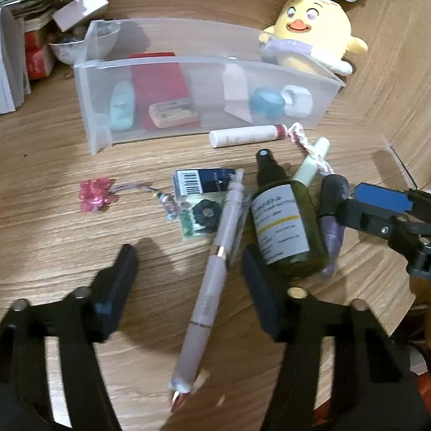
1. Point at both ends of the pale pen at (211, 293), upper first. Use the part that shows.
(242, 170) and (169, 410)
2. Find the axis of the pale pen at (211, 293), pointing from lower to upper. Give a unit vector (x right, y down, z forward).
(0.25, -0.87, 0.42)
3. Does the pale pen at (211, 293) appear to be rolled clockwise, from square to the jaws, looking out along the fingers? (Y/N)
Y
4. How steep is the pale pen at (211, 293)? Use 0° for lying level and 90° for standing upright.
8 degrees
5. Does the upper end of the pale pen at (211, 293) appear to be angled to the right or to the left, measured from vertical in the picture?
to the right
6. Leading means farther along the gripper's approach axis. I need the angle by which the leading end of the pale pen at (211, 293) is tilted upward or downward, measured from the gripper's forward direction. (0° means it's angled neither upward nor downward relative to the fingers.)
upward by 45 degrees
